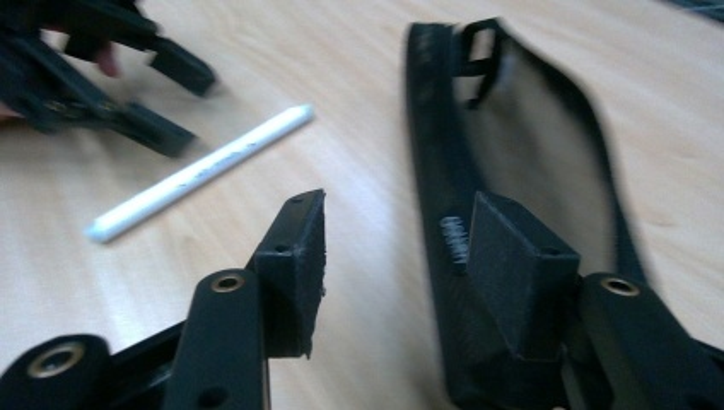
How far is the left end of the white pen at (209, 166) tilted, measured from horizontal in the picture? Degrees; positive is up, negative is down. -31
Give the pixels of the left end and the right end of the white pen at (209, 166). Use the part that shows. (88, 237) and (311, 106)
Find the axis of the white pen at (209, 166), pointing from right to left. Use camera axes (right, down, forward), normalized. [-0.74, 0.56, -0.38]
